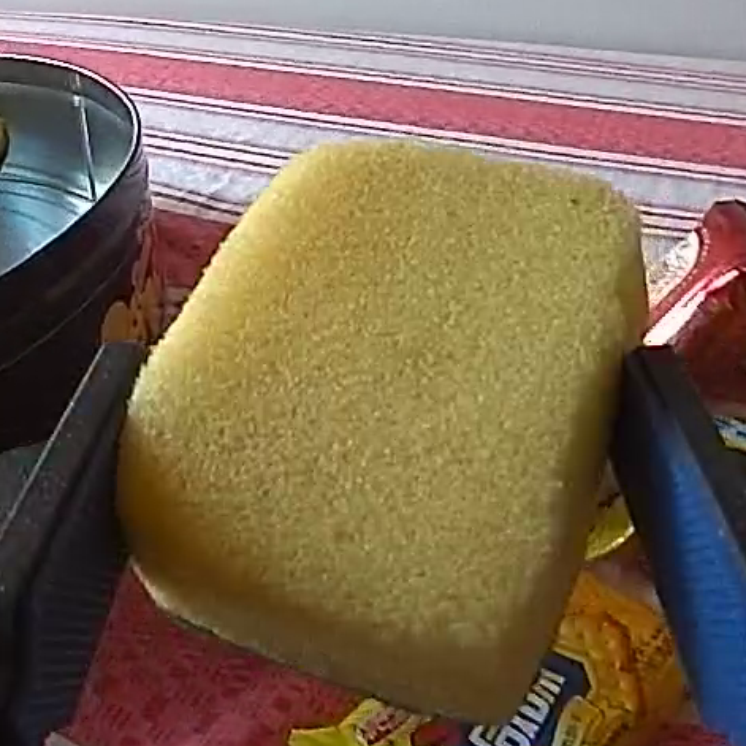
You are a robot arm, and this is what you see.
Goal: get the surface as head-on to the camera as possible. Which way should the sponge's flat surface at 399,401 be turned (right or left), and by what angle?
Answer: Turn it 1° left
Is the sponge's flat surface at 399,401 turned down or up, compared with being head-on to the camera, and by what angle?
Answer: 30° up
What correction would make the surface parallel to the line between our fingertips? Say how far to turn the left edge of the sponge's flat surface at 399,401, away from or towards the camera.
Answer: 0°
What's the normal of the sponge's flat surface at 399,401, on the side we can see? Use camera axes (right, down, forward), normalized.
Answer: (-0.01, -0.52, -0.85)
